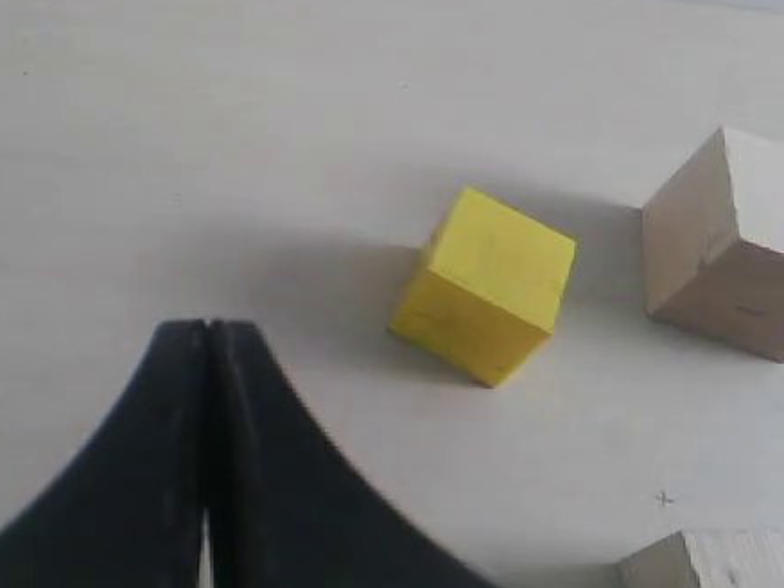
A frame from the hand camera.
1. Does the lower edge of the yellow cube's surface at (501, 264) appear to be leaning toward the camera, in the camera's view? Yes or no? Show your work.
Normal (right, down, forward): [0.33, -0.50, -0.80]
Result: yes
